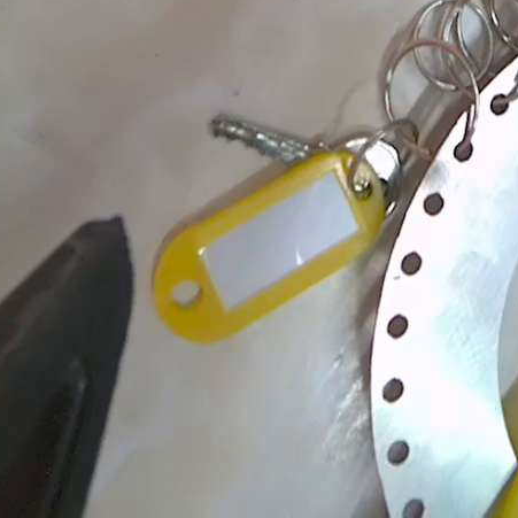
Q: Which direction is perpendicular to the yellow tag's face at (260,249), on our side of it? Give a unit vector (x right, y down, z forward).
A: [0.02, 0.42, -0.91]
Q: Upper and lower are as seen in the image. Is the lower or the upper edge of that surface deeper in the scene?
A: lower
